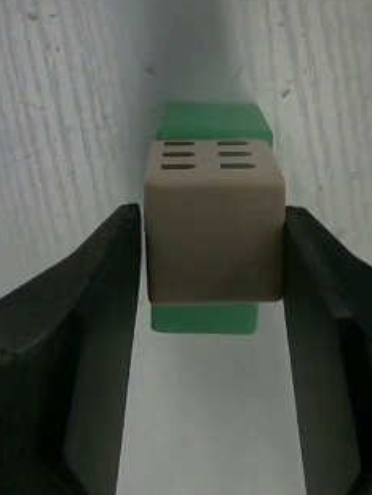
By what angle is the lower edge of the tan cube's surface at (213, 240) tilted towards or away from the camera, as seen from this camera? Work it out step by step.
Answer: Normal (right, down, forward): [-0.01, 0.34, -0.94]
Result: away from the camera by 20°
